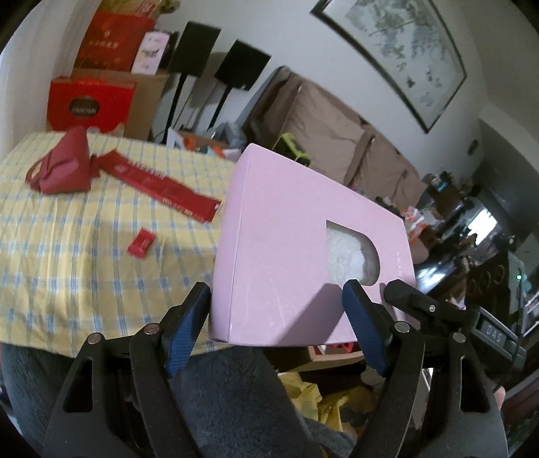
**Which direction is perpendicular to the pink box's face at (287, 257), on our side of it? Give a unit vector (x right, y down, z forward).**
(0.48, -0.34, -0.81)

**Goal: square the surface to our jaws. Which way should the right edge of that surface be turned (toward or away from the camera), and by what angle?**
Turn it 30 degrees toward the camera.

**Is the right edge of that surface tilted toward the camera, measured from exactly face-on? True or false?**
False.

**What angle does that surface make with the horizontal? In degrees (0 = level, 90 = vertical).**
24 degrees.

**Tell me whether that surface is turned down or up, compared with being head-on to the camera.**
Up.

